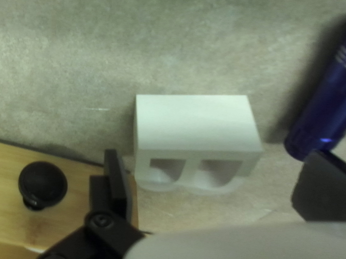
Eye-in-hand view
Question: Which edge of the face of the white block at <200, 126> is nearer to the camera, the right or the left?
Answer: left

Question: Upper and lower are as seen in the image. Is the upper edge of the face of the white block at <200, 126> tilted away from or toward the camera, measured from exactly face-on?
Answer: away

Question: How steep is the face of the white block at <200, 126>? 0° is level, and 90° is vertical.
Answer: 89 deg

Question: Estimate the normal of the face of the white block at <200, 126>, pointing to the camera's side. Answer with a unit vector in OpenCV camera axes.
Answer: x=0.16, y=-0.63, z=-0.76

